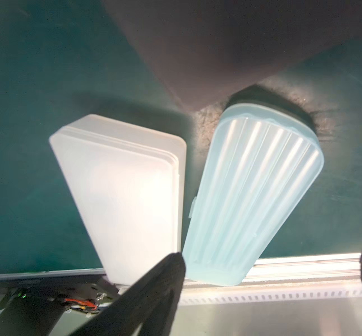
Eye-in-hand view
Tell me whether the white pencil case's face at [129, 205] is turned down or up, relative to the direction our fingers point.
down

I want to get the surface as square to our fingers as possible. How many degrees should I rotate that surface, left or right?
turn it 1° left

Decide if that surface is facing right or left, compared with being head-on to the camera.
left

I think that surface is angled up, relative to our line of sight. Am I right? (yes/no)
no

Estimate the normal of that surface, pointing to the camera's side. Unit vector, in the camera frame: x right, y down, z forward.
(-0.34, 0.61, -0.72)

